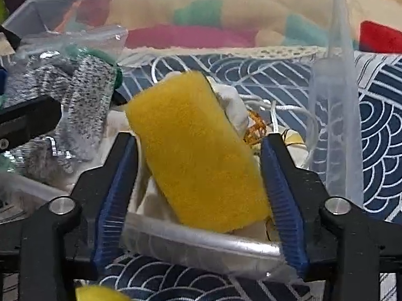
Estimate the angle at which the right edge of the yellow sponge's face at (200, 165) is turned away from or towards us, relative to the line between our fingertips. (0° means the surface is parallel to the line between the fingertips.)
towards us by 4 degrees
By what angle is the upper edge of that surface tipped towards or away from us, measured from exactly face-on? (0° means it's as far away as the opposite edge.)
towards us by 11 degrees
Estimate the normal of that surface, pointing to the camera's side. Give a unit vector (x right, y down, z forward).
[-0.05, 0.15, -0.99]
